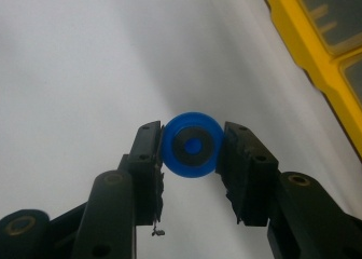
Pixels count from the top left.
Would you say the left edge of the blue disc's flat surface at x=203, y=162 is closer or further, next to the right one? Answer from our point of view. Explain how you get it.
Normal (right, down, forward): (0.11, 0.34, -0.93)
Result: Closer.
